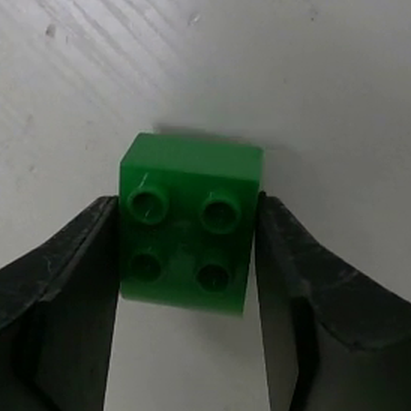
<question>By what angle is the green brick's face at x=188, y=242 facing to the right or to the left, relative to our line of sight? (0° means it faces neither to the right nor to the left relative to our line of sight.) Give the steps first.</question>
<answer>Normal (right, down, forward): [-0.08, 0.44, -0.90]
Result: To the left by 7 degrees.</answer>
